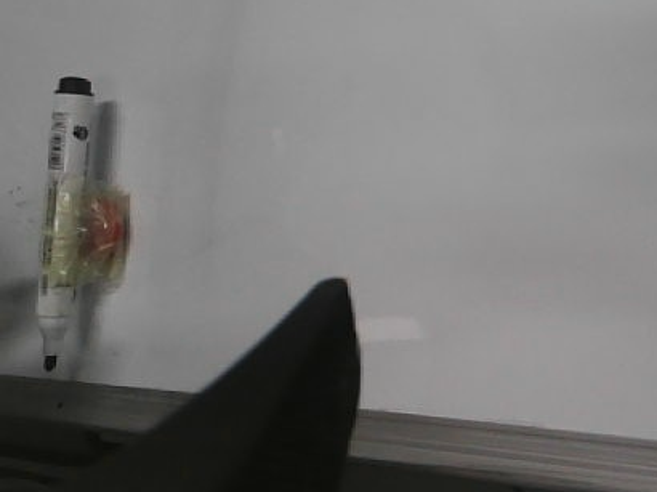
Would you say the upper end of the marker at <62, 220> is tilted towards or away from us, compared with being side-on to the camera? towards
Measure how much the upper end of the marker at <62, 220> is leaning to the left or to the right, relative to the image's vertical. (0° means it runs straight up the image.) 4 deg right
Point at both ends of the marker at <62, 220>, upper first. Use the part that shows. <73, 77> and <51, 370>
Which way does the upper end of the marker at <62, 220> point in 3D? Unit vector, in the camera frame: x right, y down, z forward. x=0.08, y=-0.96, z=-0.28
